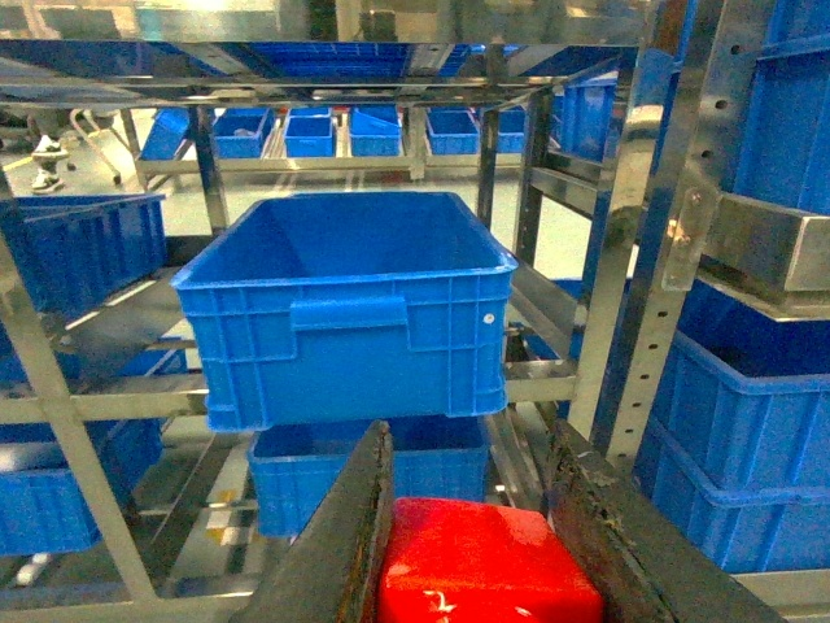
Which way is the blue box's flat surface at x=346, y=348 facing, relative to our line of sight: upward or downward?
down
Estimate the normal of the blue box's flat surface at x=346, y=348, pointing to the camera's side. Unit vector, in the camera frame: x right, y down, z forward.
(0.08, 0.43, -0.90)
